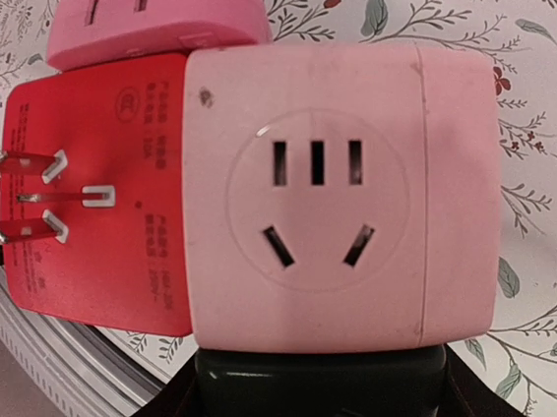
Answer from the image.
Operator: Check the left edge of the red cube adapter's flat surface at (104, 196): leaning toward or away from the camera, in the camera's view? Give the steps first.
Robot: Normal (right, down, forward): [-0.11, 0.06, -0.99]
Result: Away
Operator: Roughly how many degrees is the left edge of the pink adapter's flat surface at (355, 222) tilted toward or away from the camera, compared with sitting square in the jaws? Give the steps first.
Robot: Normal (right, down, forward): [-0.12, 0.09, -0.99]
Line between the fingertips: [0.99, -0.02, -0.12]
Result: 0 deg
